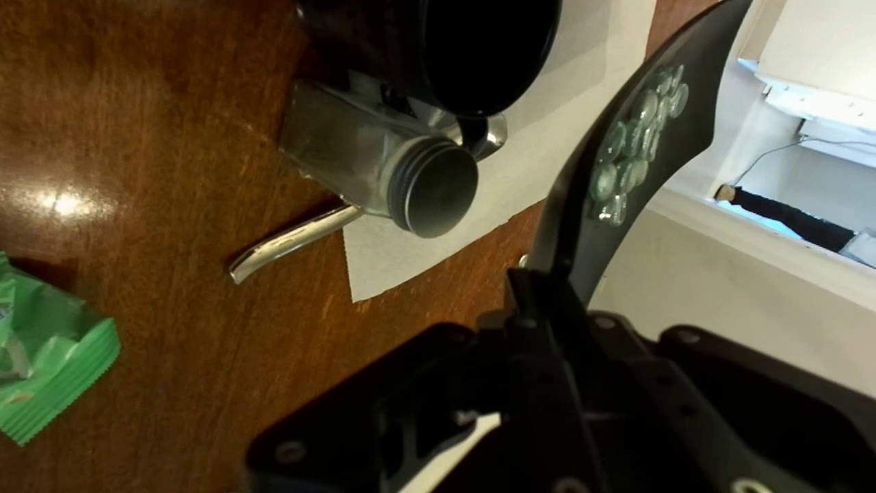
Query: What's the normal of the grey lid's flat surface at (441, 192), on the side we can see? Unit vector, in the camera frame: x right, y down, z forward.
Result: x=0.65, y=0.41, z=-0.64
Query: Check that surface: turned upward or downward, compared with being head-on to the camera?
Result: Downward.
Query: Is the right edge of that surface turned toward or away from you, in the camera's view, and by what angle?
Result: Away from me by 44 deg.
